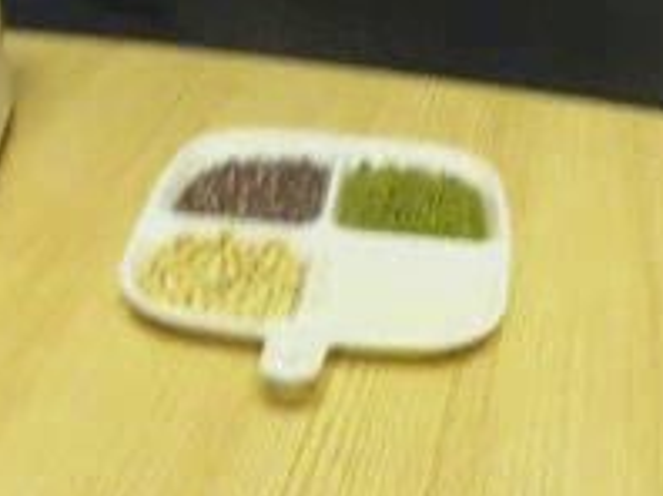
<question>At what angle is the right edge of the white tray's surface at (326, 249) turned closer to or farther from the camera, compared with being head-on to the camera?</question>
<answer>2° farther.</answer>
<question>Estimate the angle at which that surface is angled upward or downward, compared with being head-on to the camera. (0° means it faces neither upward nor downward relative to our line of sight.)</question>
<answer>55° up.</answer>
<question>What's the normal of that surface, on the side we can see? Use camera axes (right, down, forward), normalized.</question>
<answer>(0.02, -0.82, -0.57)</answer>
